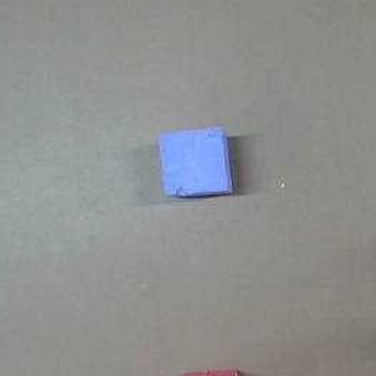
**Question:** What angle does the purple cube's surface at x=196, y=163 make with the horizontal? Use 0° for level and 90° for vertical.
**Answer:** 1°

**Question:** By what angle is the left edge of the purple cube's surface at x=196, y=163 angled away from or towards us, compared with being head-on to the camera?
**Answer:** away from us by 8°

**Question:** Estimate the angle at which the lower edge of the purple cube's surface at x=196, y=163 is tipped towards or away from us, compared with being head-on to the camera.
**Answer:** towards us by 4°

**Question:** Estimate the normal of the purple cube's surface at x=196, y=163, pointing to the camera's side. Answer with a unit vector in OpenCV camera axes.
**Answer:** (-0.15, -0.03, -0.99)

